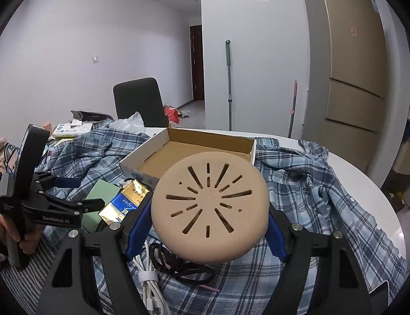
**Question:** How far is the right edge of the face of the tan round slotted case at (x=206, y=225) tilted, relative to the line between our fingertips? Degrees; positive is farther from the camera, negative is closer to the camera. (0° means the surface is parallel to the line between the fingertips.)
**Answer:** -7

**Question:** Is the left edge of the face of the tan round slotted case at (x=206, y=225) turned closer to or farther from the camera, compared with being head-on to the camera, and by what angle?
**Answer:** 6° farther

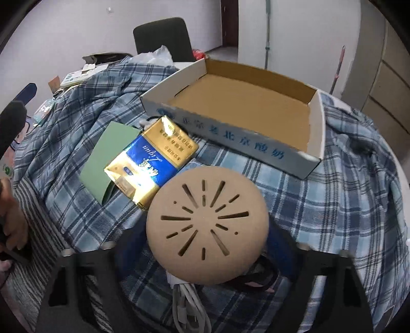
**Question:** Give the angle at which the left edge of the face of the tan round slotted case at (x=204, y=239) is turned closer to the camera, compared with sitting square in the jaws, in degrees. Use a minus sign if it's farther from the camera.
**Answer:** -3

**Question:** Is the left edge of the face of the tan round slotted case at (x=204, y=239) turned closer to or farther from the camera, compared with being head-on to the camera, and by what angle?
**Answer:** 3° farther

